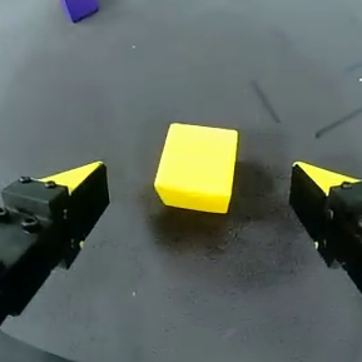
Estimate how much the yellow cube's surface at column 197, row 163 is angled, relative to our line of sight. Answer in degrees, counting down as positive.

-23

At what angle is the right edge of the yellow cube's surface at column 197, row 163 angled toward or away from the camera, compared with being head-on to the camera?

3° toward

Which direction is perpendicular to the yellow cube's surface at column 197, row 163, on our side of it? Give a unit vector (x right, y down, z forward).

[-0.10, -0.33, -0.94]

